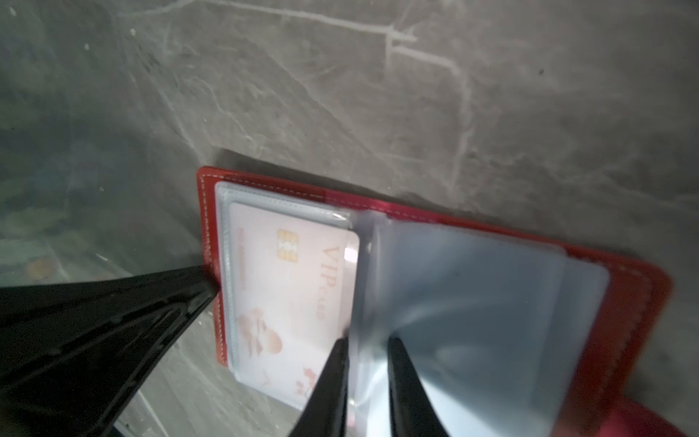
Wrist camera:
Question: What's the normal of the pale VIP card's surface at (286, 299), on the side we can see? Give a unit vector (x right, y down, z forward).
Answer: (-0.38, 0.25, -0.89)

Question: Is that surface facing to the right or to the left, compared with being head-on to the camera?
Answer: To the left

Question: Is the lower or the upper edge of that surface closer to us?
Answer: The upper edge

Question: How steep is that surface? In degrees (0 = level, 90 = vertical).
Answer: 2 degrees

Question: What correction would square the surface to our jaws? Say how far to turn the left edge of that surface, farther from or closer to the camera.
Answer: Turn it 19 degrees closer to the camera

